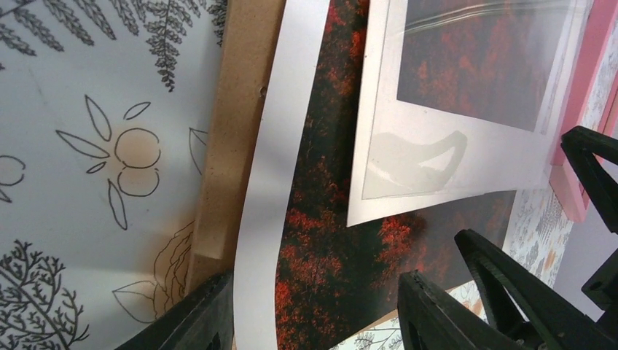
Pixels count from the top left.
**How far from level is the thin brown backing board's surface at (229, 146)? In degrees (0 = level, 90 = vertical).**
3°

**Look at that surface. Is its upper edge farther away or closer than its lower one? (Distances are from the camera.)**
closer

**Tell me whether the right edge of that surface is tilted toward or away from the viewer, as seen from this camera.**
away from the viewer

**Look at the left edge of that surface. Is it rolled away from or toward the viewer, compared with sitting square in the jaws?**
toward the viewer

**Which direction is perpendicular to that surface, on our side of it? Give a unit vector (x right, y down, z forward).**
(0.61, 0.22, -0.76)

